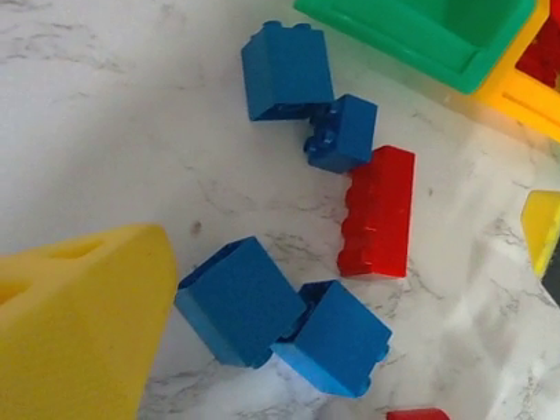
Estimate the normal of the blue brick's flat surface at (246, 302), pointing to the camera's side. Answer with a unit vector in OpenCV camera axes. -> (0.38, -0.14, -0.91)
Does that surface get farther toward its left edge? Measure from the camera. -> No.
